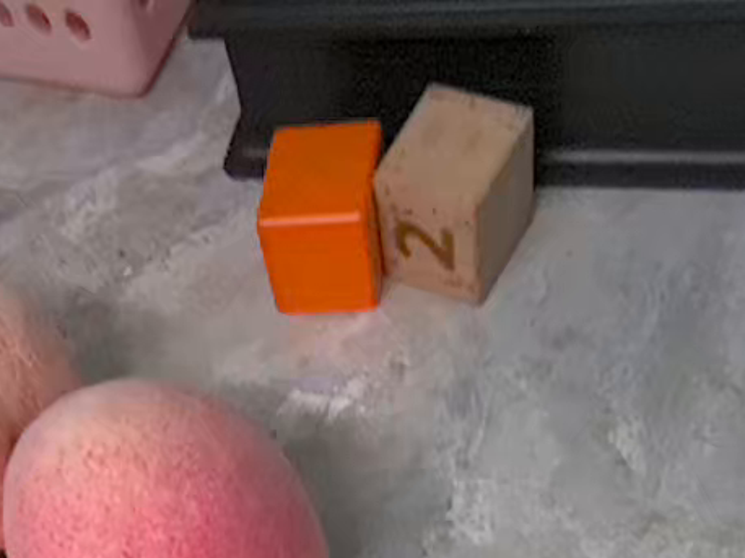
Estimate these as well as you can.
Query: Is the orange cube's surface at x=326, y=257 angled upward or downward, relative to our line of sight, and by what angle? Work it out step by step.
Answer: Normal (right, down, forward): x=-0.12, y=0.66, z=-0.74
Result: 41 degrees downward
